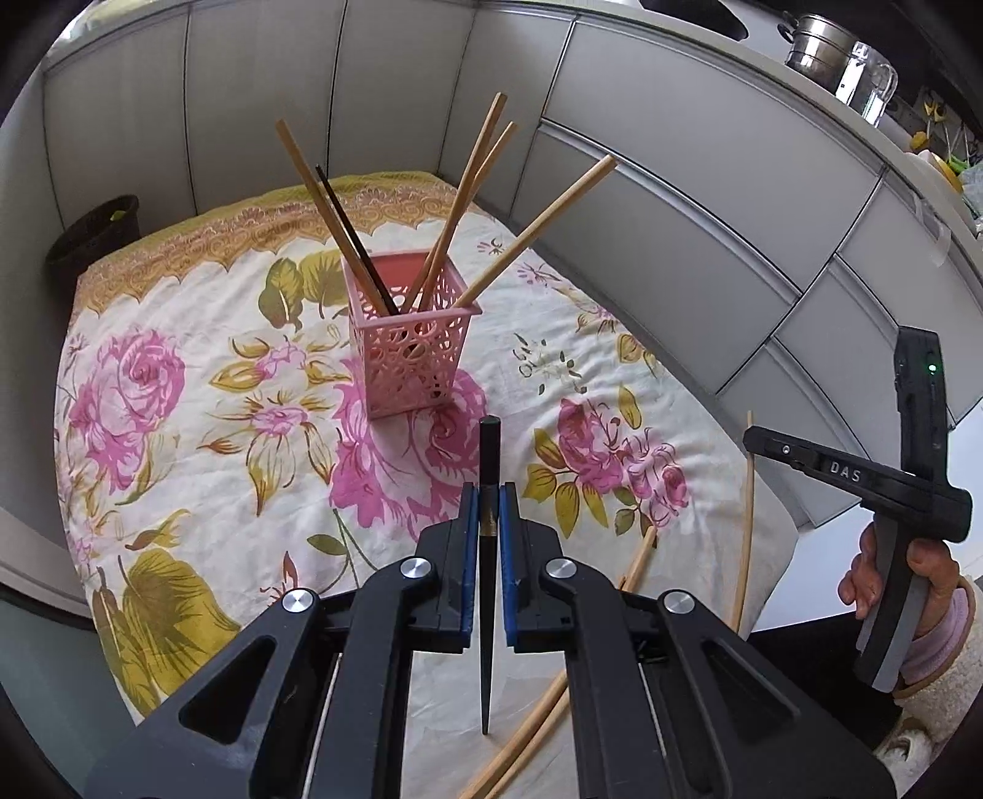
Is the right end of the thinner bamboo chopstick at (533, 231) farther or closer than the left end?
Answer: closer
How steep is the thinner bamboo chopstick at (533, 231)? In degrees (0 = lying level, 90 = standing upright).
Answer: 60 deg
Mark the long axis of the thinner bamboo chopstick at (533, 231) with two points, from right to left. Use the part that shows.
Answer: (613, 157) and (456, 310)
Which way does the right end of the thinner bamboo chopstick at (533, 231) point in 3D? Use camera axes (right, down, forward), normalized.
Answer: (0.66, -0.56, -0.50)
